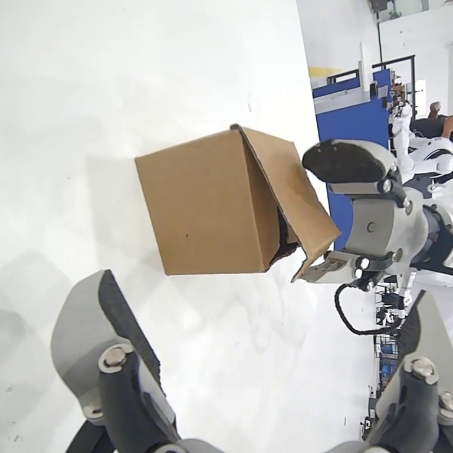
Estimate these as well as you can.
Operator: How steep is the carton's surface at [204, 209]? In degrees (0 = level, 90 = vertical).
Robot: 87 degrees.
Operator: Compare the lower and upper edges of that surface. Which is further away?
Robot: The lower edge.
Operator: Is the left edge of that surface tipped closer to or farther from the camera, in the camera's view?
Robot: Farther.
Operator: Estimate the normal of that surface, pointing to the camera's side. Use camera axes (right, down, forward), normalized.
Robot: (-0.47, 0.17, -0.87)
